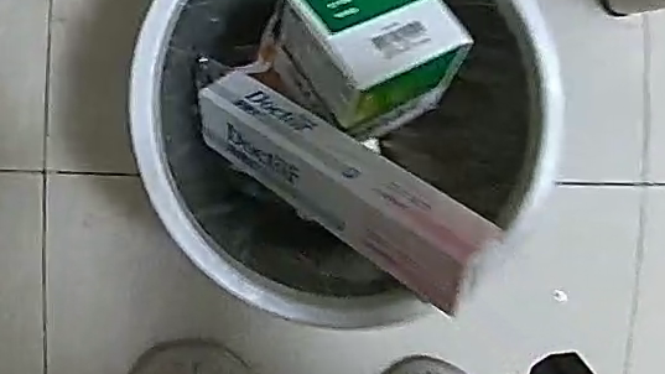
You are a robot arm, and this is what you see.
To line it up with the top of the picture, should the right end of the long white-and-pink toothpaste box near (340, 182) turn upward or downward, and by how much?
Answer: turn it 35° upward
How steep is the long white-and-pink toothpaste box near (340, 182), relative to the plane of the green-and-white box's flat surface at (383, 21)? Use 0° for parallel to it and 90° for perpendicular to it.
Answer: 21°
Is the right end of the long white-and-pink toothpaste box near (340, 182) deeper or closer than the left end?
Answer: closer
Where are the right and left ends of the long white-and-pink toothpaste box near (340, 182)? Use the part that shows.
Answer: (475, 279) and (202, 85)
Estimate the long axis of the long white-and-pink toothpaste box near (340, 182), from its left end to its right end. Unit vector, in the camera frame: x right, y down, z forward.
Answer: x=0.71, y=0.51, z=-0.48
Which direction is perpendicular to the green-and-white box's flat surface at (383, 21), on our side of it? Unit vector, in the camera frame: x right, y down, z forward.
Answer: x=0.19, y=-0.41, z=-0.89
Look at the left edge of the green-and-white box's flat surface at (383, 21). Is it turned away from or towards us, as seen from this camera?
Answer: towards us
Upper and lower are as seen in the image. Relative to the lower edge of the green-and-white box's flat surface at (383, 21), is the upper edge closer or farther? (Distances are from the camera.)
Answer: farther
